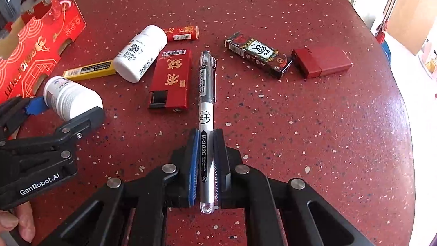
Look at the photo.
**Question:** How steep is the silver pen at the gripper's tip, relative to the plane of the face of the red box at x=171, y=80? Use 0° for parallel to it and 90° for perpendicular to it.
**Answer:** 2°

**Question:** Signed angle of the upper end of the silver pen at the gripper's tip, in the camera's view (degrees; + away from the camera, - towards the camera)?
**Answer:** 29

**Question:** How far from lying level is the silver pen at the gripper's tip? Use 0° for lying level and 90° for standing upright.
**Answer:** 2°

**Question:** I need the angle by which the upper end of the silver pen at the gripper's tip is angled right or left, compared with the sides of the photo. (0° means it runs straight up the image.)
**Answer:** 0°

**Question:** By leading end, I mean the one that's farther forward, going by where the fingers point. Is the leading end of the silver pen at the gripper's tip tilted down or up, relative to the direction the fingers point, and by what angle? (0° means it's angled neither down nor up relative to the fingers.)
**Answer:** up by 38°

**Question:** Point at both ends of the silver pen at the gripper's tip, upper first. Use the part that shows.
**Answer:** x=206, y=50 and x=206, y=213

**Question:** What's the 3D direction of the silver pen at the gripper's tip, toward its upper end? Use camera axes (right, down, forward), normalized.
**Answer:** [-0.03, -0.90, 0.44]

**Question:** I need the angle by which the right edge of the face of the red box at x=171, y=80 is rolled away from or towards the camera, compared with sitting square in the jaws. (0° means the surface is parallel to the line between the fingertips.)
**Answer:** towards the camera by 6°

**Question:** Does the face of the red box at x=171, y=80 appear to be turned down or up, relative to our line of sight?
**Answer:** up

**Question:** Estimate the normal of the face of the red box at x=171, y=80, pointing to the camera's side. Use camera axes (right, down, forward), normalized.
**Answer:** [-0.05, -0.41, -0.91]

